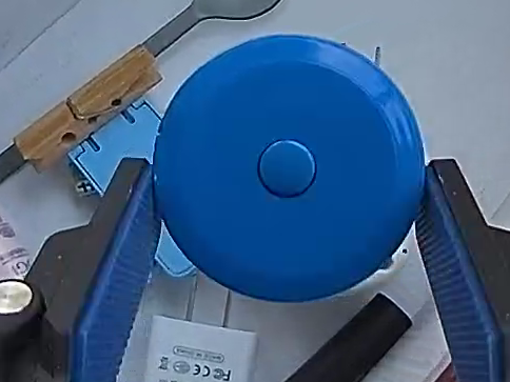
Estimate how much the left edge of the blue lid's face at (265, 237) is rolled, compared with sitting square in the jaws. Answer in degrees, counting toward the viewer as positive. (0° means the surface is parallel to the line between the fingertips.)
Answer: -2
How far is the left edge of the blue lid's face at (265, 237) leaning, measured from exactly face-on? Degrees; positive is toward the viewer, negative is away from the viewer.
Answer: -3
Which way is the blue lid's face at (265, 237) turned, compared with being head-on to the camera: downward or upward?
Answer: Down
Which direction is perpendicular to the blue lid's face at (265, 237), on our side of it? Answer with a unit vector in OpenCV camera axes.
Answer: (-0.07, 0.07, -0.99)
